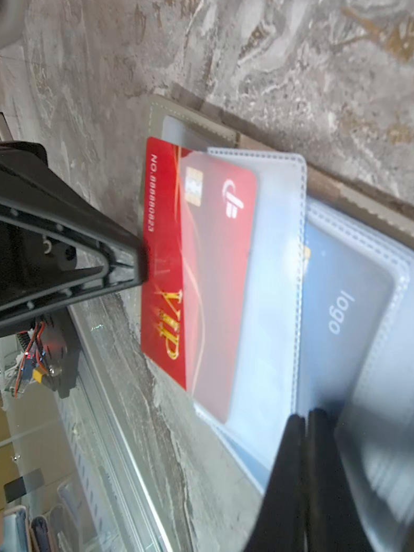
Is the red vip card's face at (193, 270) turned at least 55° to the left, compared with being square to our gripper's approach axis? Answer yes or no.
No.
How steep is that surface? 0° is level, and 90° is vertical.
4°.
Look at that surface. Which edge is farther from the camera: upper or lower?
Lower.
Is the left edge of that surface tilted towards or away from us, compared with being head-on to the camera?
Away.
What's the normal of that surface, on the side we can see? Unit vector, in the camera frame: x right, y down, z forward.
(-0.81, 0.17, -0.56)
